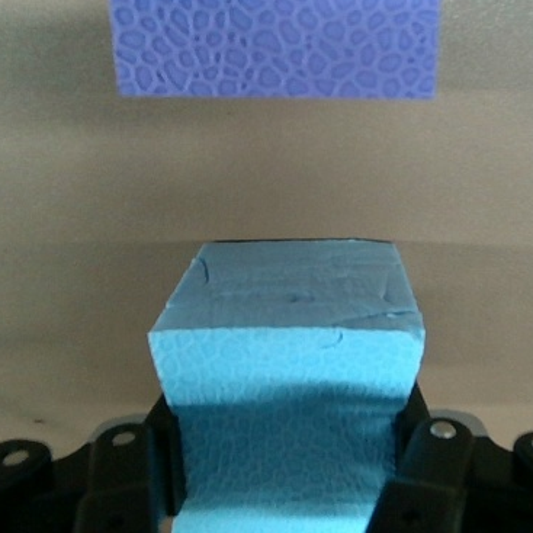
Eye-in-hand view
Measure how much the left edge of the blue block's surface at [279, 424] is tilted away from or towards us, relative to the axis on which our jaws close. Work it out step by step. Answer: Normal (right, down, forward): x=-0.07, y=0.44, z=-0.90
Line between the fingertips: x=0.99, y=-0.01, z=-0.11
Result: Towards us by 1 degree
